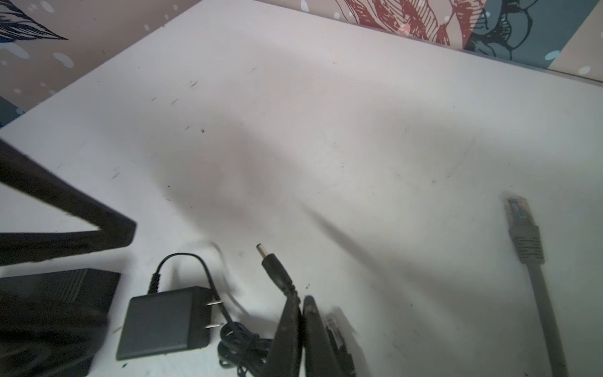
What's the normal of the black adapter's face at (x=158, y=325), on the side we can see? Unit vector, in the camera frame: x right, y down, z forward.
(-0.16, -0.48, -0.86)

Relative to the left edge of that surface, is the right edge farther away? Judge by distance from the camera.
no

